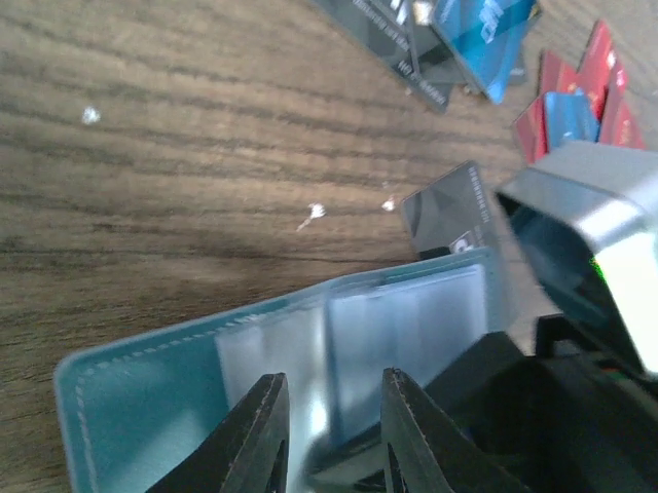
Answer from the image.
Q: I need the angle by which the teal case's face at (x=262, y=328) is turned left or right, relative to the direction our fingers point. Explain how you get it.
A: Normal (right, down, forward): (0.53, 0.01, -0.85)
Fingers: (0.01, -0.41, 0.91)
Result: 35 degrees right
